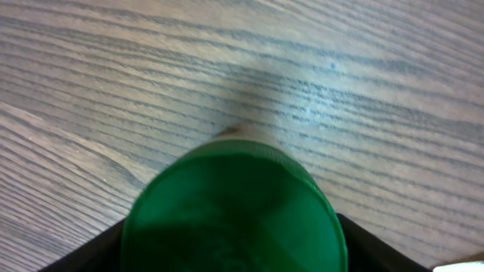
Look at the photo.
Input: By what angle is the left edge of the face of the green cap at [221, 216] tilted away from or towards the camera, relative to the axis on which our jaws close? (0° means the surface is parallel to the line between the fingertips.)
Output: 1 deg away from the camera.
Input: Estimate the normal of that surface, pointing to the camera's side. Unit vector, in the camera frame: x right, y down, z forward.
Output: (-0.01, -0.04, -1.00)
